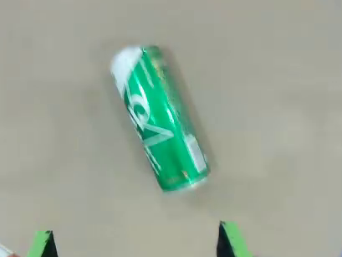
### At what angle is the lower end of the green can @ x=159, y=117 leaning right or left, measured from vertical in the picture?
23 degrees right.

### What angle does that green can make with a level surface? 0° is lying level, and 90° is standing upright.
0 degrees.

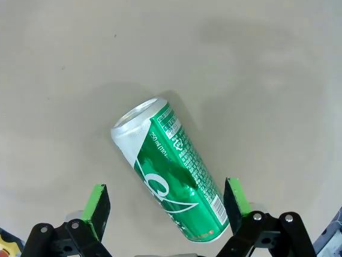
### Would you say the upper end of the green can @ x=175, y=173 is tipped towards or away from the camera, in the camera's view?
Towards.

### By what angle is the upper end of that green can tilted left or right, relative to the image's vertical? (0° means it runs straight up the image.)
33 degrees left.

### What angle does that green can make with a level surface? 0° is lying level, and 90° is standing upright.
1 degree.

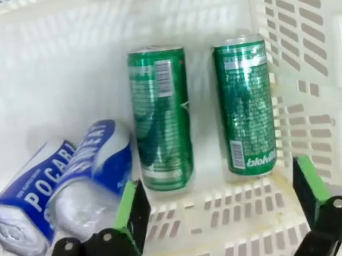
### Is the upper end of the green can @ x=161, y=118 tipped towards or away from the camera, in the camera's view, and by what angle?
16 degrees towards.

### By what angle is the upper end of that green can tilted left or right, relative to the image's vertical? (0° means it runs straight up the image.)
7 degrees left.

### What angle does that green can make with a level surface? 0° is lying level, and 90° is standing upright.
1 degree.

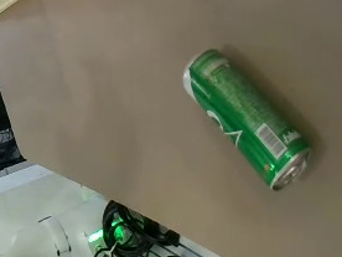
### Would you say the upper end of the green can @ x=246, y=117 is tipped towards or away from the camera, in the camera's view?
Away.

